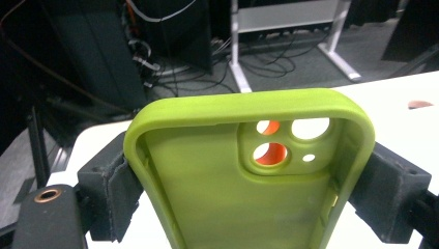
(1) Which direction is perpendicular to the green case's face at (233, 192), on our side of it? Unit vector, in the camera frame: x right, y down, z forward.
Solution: x=-0.01, y=0.54, z=-0.84
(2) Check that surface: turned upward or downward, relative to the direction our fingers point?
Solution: Down
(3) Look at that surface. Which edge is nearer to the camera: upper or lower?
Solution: Upper
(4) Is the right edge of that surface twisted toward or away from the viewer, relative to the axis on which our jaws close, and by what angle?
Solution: 0 degrees
